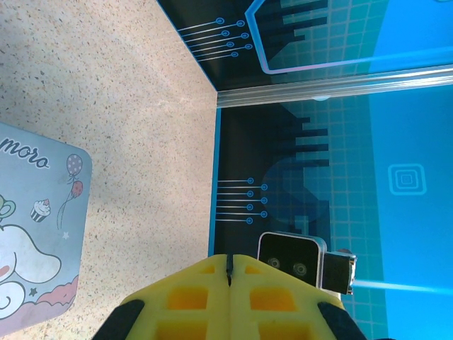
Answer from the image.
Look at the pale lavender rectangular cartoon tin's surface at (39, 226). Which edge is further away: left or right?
right
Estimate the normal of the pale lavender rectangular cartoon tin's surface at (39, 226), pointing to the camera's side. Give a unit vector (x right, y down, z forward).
(0.95, -0.02, -0.30)
